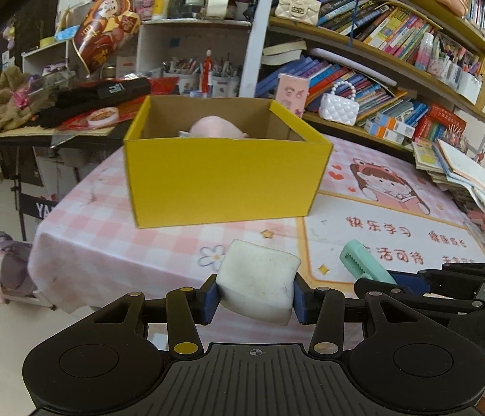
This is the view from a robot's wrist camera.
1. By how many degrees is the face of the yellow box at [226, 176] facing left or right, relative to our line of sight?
right by 14 degrees
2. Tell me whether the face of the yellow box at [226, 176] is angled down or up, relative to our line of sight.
down
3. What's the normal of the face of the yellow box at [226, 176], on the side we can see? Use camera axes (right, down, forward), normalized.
(0.25, 0.64, -0.72)
